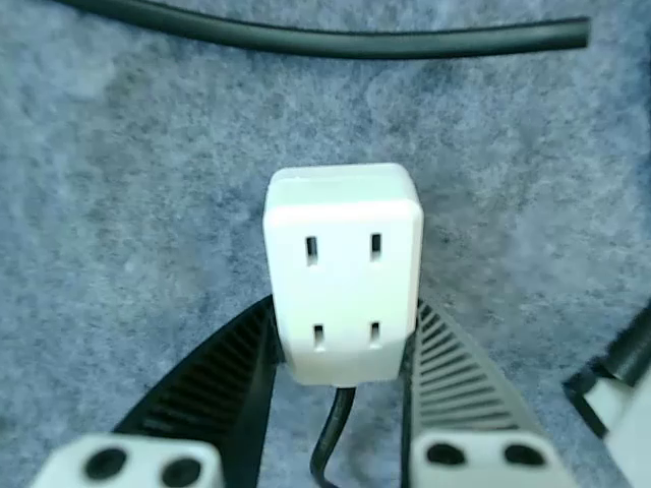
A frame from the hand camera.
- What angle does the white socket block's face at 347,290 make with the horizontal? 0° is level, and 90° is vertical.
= 5 deg.
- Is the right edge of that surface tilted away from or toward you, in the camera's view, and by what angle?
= 3 deg away.
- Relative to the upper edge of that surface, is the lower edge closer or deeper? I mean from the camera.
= Deeper.
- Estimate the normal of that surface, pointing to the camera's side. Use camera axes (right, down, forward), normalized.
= [0.00, 0.53, -0.85]
